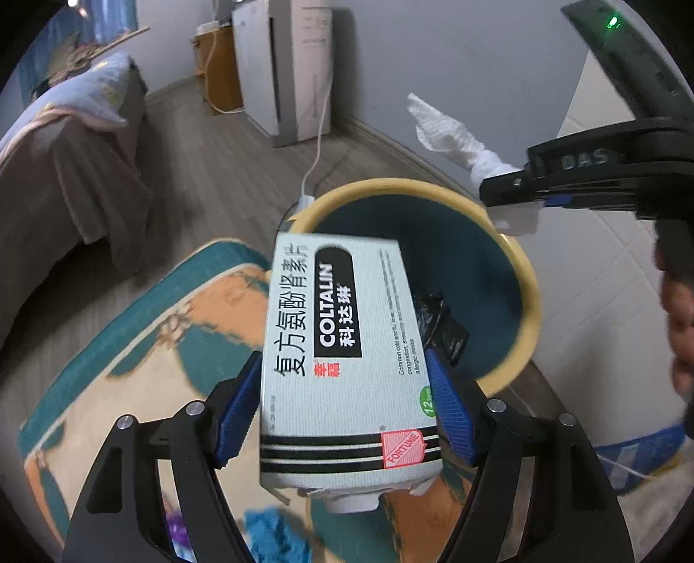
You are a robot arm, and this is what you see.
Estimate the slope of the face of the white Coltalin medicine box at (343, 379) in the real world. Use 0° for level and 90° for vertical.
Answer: 7°
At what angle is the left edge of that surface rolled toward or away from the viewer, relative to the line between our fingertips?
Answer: 8° toward
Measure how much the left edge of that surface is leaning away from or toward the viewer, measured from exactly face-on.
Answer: 8° toward
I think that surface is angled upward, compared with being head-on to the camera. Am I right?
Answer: Yes
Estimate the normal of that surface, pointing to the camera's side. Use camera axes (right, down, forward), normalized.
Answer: x=0.15, y=-0.57, z=-0.81
